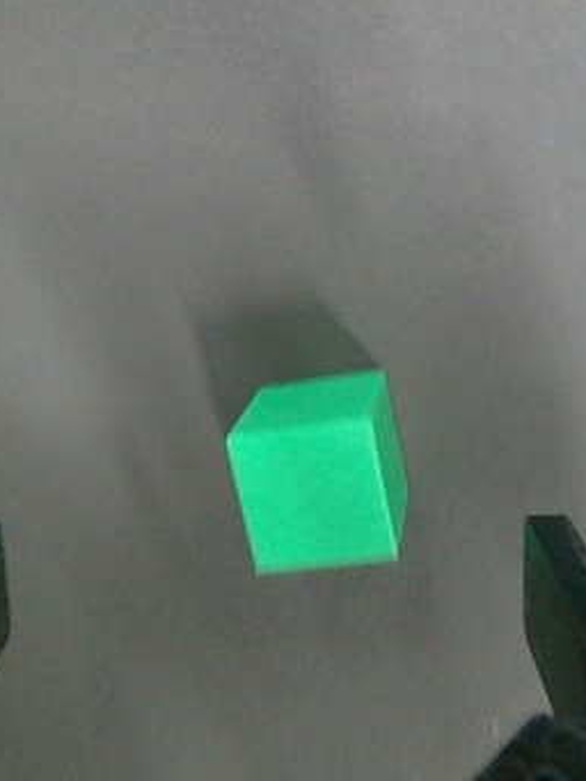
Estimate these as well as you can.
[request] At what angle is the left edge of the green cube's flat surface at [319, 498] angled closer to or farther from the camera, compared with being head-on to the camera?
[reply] Farther by 8 deg.
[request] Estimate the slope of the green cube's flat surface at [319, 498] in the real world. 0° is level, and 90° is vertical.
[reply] 3 deg.
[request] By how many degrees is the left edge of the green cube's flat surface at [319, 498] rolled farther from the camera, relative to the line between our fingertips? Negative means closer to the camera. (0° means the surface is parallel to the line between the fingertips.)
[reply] 7
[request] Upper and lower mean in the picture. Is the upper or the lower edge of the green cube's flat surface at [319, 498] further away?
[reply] Lower.
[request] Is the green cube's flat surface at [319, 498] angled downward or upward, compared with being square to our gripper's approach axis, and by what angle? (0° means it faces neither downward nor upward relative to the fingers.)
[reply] Down by 2 deg.
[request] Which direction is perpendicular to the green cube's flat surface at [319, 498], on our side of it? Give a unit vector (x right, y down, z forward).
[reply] (-0.16, 0.28, -0.95)
